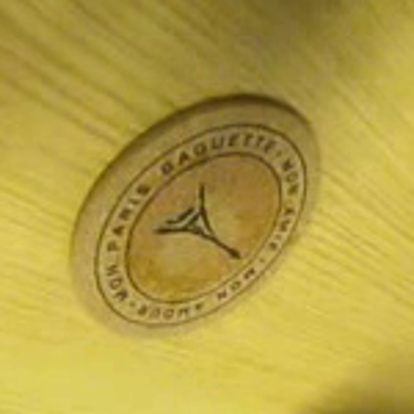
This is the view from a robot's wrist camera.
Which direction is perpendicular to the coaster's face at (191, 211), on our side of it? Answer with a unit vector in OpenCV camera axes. (0.56, 0.43, -0.71)
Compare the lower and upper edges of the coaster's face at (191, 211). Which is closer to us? The upper edge.
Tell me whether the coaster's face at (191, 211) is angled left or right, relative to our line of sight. Right.
